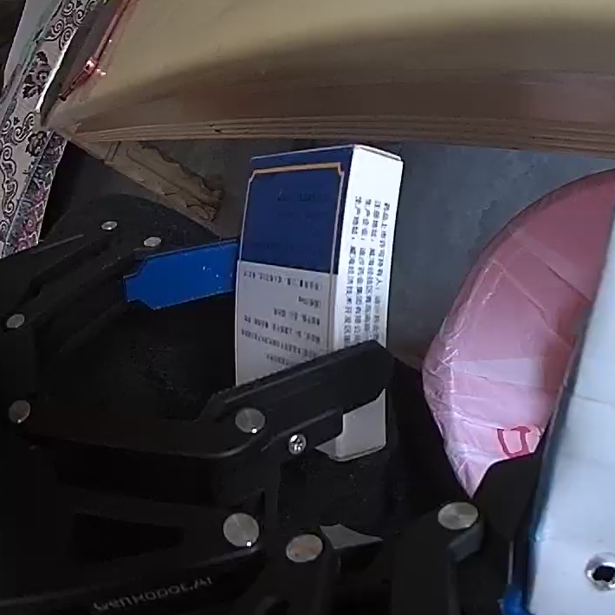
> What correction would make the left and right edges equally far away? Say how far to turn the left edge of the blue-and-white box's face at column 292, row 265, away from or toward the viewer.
Turn it toward the viewer by 55°
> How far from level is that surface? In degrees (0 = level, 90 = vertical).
15°
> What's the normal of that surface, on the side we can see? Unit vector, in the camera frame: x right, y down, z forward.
x=-0.80, y=0.02, z=-0.60
